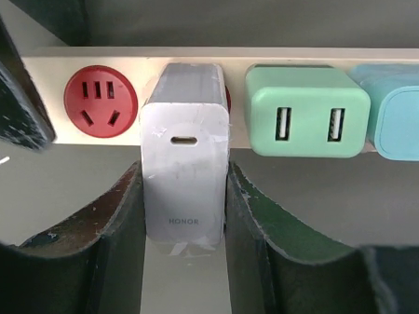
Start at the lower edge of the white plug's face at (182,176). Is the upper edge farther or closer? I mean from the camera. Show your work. Normal (right, down, forward): (0.05, 0.36, -0.93)
Result: closer
